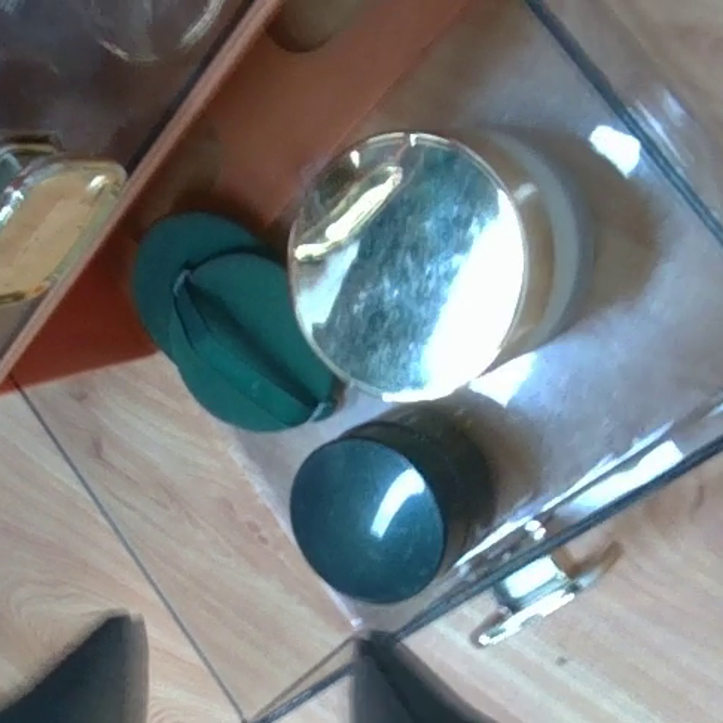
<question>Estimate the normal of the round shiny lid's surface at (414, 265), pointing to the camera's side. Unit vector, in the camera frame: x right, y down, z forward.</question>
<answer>(-0.46, 0.14, -0.87)</answer>
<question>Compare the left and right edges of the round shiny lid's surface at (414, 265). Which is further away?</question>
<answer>Left</answer>
